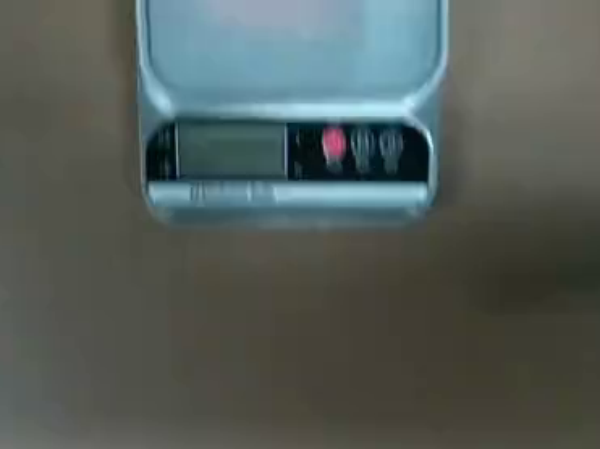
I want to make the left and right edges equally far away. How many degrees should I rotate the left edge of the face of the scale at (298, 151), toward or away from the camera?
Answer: turn it away from the camera by 8 deg
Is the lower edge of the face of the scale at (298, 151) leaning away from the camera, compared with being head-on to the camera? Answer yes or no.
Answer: no
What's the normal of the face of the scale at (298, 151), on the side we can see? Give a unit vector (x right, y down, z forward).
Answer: (0.15, -0.11, -0.98)
